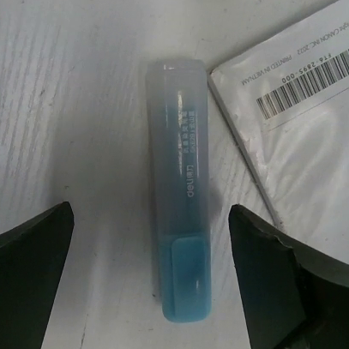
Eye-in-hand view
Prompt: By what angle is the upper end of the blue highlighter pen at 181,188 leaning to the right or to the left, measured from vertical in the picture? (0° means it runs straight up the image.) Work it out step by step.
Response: Ends: upper 176,58; lower 185,322
Result: to the left by 2 deg

